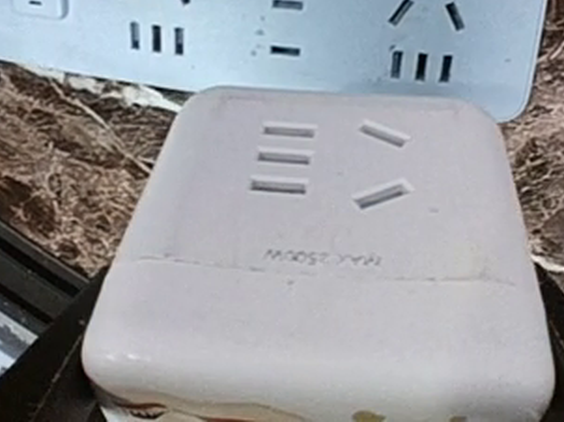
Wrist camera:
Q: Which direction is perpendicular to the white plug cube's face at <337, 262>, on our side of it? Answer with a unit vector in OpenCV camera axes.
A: [0.03, -0.69, -0.73]
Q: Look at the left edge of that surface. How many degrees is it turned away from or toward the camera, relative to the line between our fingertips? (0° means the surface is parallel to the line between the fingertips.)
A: toward the camera by 4 deg
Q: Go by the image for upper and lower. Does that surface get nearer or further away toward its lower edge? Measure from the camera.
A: nearer
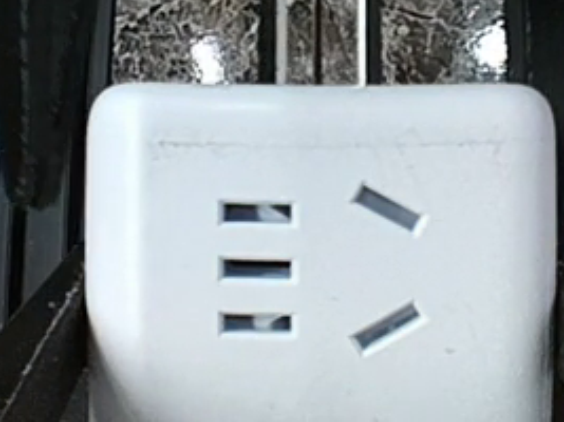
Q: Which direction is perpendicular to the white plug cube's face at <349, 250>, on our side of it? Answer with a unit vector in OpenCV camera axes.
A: [-0.01, 0.09, -1.00]
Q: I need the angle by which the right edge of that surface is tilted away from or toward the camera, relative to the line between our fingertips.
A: away from the camera by 3 deg
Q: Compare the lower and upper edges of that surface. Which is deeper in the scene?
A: the lower edge
